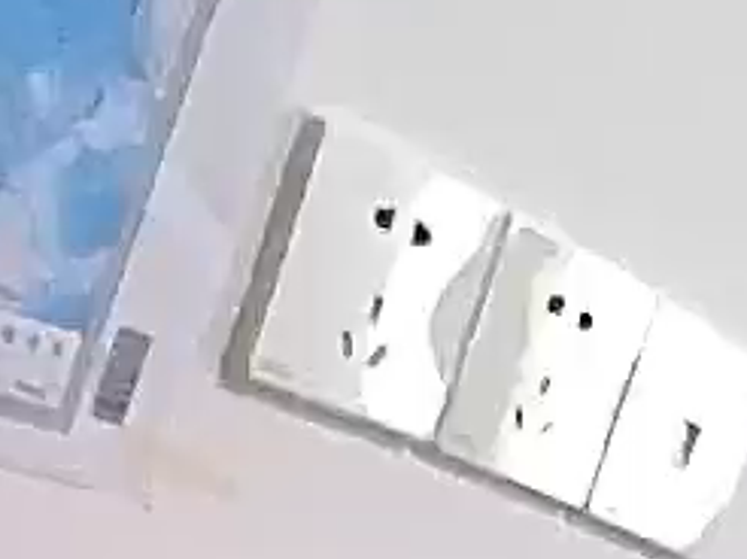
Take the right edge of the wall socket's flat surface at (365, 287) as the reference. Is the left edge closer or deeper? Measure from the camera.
Closer
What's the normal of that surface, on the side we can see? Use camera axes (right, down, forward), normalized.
x=0.66, y=0.22, z=-0.72
